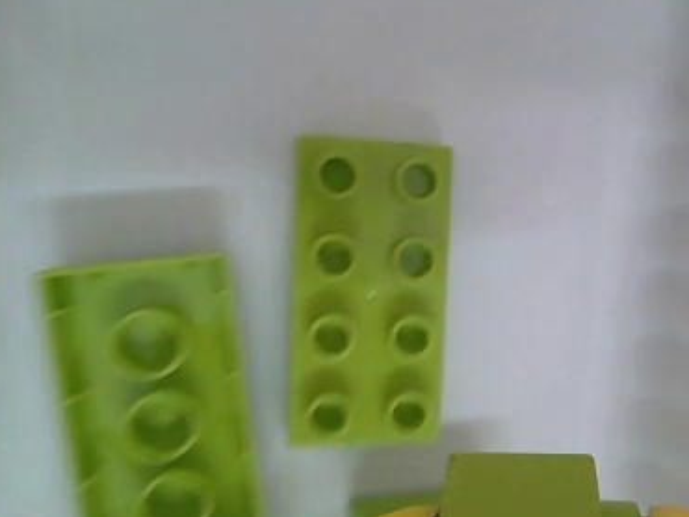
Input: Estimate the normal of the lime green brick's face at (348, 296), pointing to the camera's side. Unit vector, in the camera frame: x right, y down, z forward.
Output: x=0.07, y=0.07, z=-0.99
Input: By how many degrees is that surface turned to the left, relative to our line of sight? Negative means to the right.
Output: -5
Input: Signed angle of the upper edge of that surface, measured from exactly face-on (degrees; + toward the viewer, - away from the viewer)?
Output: 7
